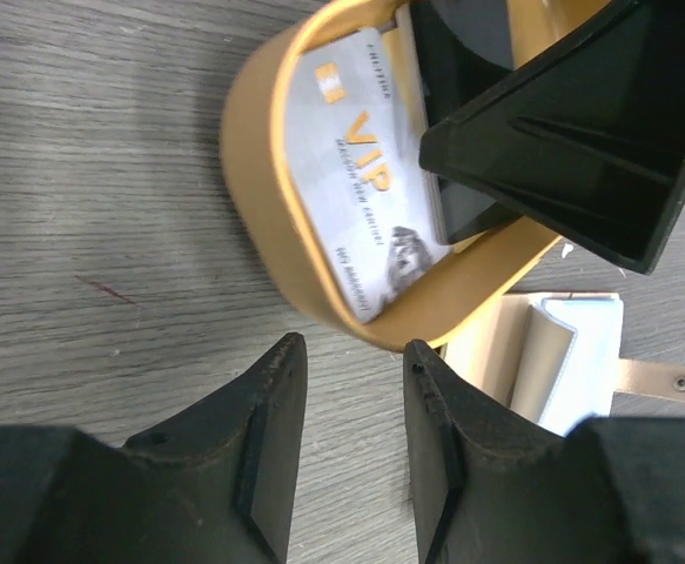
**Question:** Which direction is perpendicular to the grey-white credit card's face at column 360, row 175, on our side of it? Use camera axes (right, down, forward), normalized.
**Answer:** x=0.59, y=0.12, z=-0.80

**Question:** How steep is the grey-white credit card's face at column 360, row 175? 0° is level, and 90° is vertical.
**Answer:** 2°

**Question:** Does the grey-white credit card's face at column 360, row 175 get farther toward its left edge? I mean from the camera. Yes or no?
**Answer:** no

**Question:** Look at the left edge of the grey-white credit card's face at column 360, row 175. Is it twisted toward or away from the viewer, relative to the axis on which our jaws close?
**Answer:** toward

